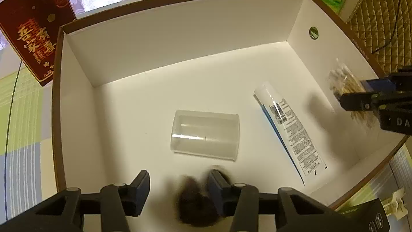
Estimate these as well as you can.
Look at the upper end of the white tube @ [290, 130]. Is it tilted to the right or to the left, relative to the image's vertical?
Left

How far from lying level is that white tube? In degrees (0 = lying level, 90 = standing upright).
9 deg

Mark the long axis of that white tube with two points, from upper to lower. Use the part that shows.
[260, 85] and [316, 177]

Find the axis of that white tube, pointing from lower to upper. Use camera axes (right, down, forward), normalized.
(-0.51, -0.83, 0.22)

